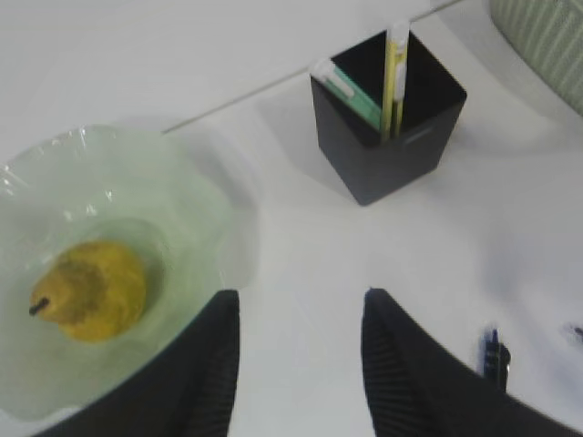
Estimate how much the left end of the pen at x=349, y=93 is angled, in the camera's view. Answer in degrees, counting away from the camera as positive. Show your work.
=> Ends: left x=315, y=63; right x=384, y=123
Axis, right to left (right, down, forward): x=-0.67, y=-0.33, z=-0.66
Result: -40
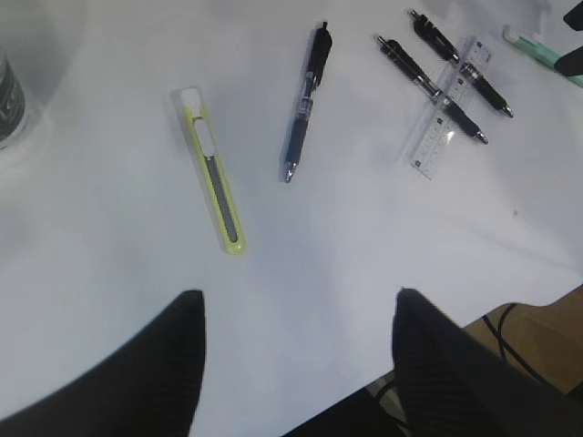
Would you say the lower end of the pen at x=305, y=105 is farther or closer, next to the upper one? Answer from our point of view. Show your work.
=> Ends: lower x=285, y=182; upper x=327, y=22
Axis, upper to lower (right, down, forward): x=-0.24, y=0.95, z=-0.21
Result: Closer
